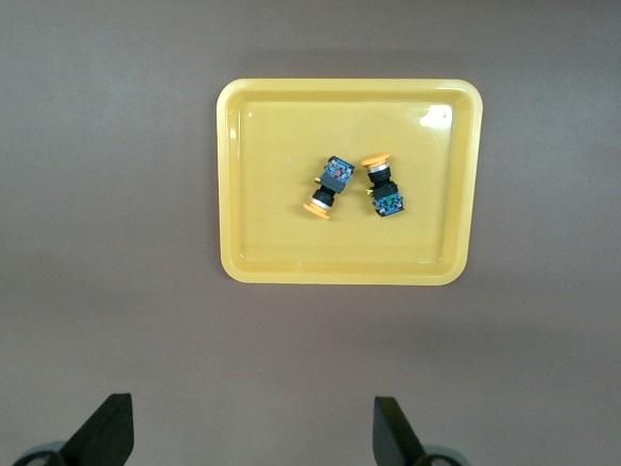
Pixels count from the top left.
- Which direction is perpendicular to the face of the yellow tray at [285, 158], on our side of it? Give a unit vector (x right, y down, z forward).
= (0.02, 0.16, -0.99)
